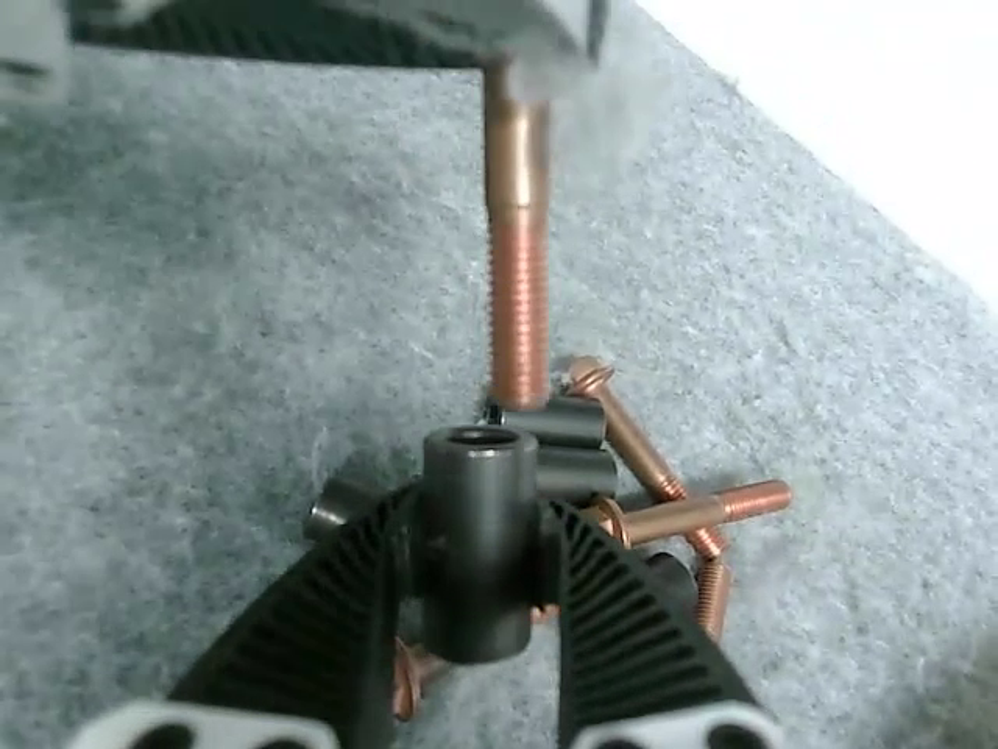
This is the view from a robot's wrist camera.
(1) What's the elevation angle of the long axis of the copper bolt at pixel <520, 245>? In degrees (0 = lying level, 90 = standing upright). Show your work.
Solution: Ends: upper <520, 64>; lower <519, 409>
Axis, lower to upper (right, down, forward): (-0.01, -0.93, -0.36)
Up: (0.35, -0.56, -0.75)
Result: 52 deg
